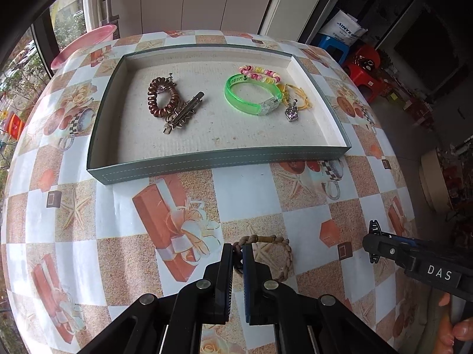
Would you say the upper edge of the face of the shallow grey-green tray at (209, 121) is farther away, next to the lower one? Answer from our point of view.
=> yes
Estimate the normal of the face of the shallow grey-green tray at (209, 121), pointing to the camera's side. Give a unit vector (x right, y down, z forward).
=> x=0.19, y=-0.40, z=-0.90
